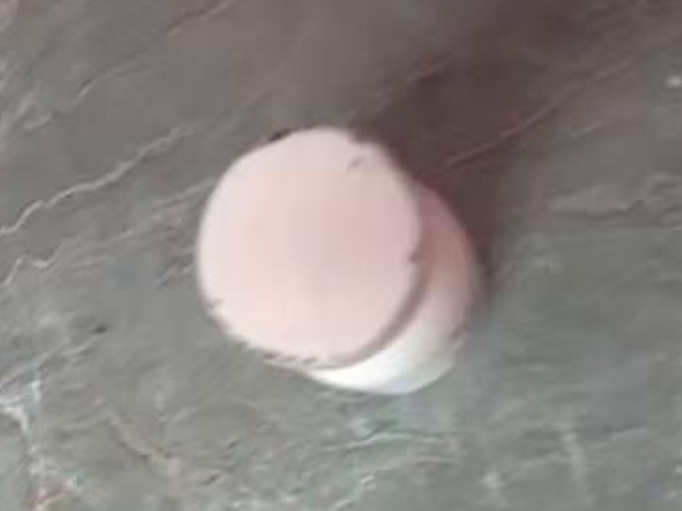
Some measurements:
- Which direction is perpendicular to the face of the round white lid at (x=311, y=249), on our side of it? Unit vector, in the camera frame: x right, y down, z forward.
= (-0.24, -0.11, -0.97)
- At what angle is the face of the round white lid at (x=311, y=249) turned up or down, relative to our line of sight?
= 7° up
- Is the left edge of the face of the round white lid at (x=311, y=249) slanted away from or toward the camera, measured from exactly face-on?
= away from the camera
